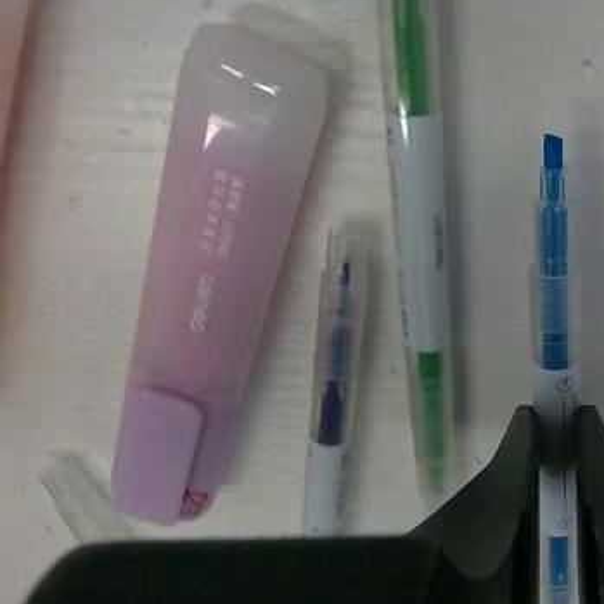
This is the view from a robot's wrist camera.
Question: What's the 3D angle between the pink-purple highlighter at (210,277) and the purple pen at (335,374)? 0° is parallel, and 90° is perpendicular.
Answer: 11°

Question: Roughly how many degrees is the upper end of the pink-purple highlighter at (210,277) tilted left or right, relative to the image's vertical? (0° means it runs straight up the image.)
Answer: Right by 13°

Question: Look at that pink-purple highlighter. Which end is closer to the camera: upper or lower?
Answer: Upper

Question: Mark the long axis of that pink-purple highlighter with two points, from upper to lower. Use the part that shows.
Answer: (268,36) and (152,524)

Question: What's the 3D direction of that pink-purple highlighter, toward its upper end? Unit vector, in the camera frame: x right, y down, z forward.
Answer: [0.25, -0.83, -0.51]

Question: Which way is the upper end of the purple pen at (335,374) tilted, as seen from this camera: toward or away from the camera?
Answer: Toward

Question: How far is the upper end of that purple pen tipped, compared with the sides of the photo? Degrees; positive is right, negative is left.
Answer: 6

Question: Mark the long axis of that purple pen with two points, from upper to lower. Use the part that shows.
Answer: (352,219) and (318,535)

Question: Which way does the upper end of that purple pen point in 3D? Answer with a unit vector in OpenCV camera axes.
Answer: [0.07, -0.88, -0.47]

